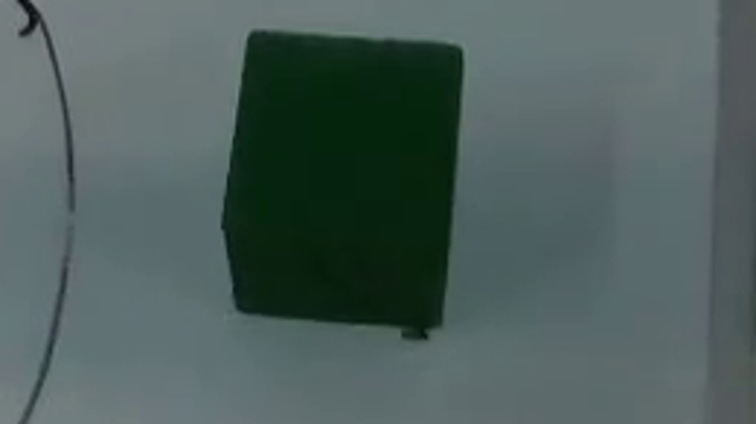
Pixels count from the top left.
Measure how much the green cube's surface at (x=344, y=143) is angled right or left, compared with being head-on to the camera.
2° left.
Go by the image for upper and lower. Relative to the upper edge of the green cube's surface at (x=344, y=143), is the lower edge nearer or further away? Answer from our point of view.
Nearer.
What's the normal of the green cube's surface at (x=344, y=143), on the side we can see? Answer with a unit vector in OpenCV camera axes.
[-0.01, -0.46, -0.89]
